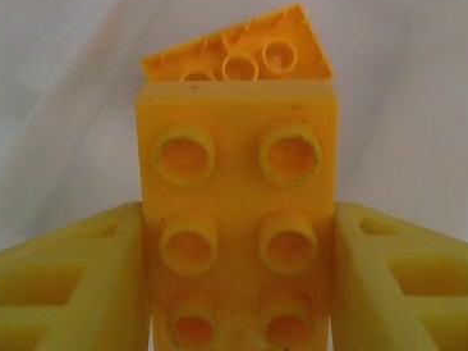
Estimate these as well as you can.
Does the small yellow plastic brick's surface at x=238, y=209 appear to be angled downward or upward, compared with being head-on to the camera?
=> Down.
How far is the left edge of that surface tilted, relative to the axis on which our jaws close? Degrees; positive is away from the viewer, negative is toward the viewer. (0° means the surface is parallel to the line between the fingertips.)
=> 1
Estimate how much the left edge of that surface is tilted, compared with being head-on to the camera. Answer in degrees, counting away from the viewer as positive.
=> 1
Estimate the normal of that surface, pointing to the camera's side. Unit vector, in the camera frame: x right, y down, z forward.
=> [-0.02, 0.42, -0.91]
